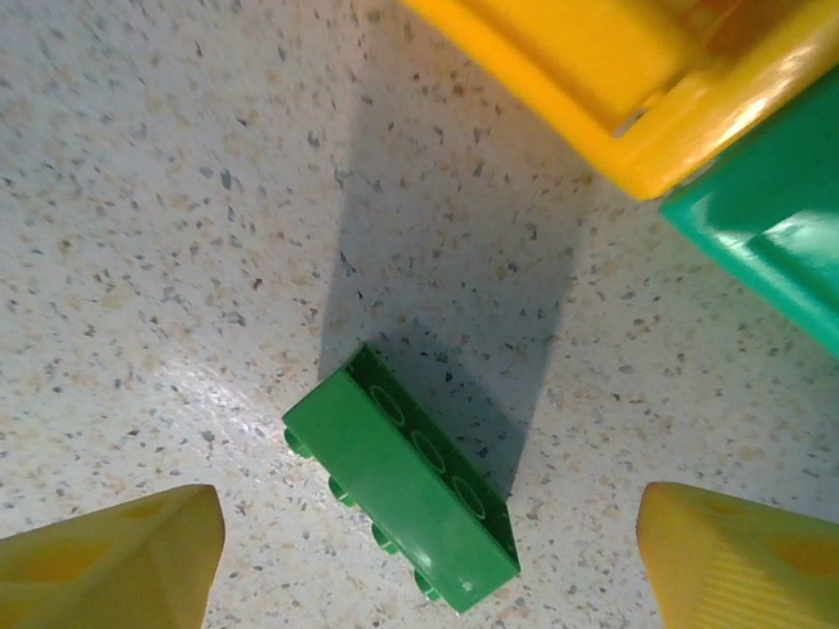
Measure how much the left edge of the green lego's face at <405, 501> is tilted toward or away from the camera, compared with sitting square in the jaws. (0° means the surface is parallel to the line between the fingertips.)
3° away from the camera
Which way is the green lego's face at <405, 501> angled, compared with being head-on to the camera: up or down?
Down
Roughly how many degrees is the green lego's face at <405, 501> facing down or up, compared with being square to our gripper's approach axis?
17° up
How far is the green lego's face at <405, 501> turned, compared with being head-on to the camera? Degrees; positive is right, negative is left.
-6
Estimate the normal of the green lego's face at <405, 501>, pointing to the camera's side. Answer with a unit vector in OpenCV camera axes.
[-0.07, 0.15, -0.99]
